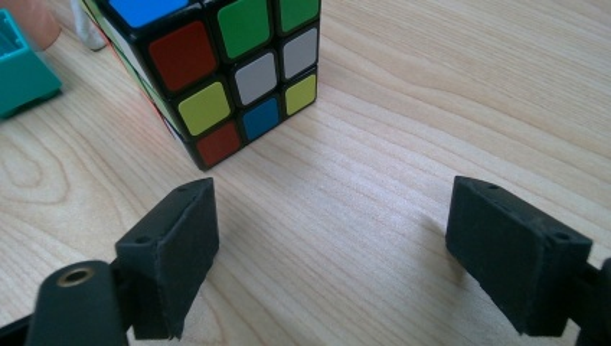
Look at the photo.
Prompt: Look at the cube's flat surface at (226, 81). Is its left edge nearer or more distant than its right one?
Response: nearer

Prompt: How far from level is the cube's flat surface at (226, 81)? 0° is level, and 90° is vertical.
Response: 87 degrees

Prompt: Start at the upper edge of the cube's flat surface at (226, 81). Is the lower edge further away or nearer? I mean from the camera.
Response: further away

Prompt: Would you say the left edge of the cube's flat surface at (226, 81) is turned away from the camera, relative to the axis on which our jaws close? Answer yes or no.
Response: no

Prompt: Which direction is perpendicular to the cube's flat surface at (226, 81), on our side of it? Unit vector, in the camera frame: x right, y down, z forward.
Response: [0.65, 0.64, -0.42]

